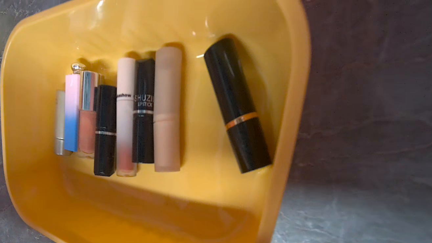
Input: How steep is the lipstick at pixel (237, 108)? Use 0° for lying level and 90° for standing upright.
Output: 1 deg
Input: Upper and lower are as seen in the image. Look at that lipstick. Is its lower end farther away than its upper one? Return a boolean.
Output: false
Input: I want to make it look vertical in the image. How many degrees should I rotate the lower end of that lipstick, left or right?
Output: turn it 18 deg left
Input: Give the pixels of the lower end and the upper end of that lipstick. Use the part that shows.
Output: (256, 169) and (216, 42)
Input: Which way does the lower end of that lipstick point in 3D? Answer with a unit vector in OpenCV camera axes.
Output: [0.34, 0.92, -0.20]
